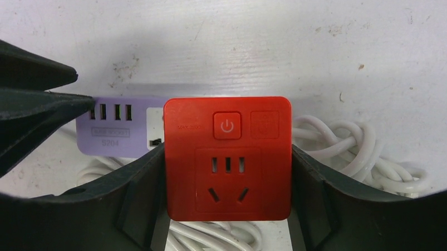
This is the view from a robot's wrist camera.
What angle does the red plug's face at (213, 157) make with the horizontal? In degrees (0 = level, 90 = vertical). 7 degrees.
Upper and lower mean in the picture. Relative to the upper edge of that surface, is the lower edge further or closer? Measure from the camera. Further.
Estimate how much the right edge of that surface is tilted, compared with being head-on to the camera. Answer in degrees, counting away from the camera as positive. -5
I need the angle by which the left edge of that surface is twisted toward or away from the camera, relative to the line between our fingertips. 0 degrees.
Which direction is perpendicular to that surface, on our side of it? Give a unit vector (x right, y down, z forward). x=-0.04, y=0.09, z=-0.99
